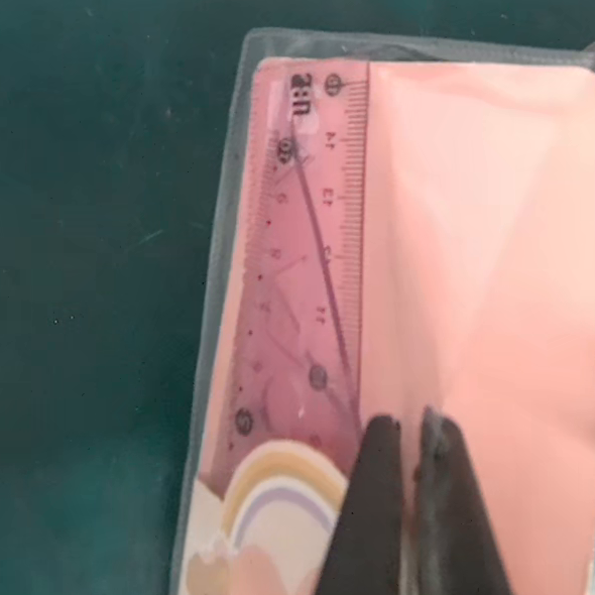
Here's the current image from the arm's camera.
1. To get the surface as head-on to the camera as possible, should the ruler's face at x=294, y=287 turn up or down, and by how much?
turn it 1 degree down
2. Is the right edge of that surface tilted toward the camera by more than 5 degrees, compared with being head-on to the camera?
yes
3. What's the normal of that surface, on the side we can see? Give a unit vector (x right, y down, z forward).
(-0.45, 0.00, -0.89)
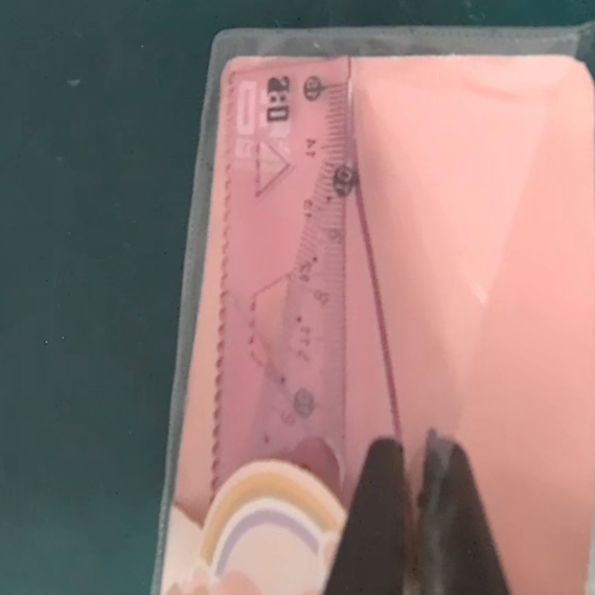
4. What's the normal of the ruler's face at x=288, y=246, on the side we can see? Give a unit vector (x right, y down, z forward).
(-0.33, 0.05, -0.94)
